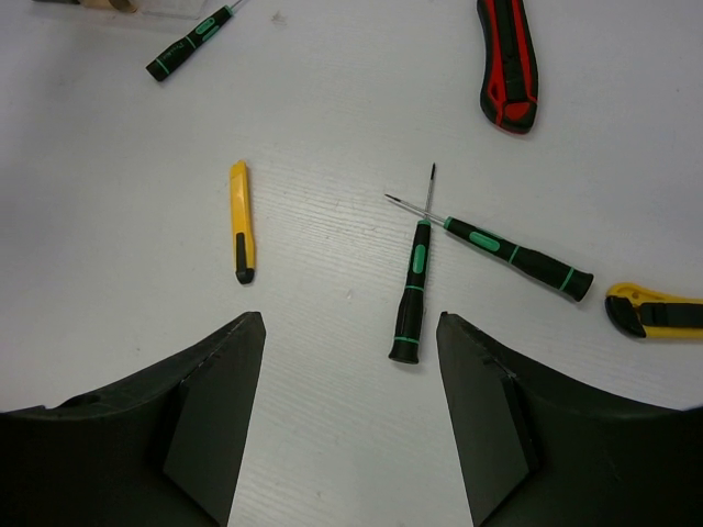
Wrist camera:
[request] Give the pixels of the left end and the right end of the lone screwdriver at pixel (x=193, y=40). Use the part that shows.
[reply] (x=151, y=74) and (x=236, y=6)
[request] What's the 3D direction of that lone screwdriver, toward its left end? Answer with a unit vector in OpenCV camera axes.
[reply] x=-0.72, y=0.68, z=-0.13
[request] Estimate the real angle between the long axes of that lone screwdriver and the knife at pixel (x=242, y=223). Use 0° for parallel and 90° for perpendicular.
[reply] 55 degrees
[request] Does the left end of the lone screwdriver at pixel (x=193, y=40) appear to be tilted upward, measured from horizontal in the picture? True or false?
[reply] false
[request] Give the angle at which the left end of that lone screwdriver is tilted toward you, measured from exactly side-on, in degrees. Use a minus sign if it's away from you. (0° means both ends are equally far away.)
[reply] 11
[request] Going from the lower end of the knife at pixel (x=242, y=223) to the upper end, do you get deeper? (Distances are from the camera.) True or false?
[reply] true
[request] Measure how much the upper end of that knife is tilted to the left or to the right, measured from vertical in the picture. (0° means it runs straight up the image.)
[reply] to the left by 4 degrees
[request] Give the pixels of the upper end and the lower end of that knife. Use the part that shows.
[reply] (x=237, y=160) and (x=247, y=283)
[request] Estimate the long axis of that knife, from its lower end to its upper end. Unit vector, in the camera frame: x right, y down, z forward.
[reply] x=-0.15, y=-0.94, z=0.31
